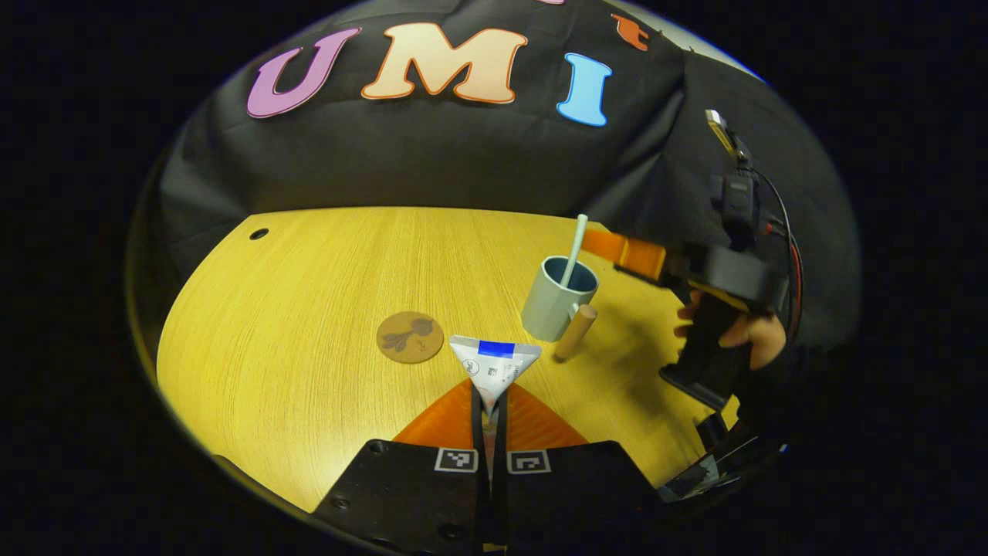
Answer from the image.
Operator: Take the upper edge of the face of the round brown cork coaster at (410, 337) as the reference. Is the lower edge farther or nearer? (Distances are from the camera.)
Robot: Nearer.
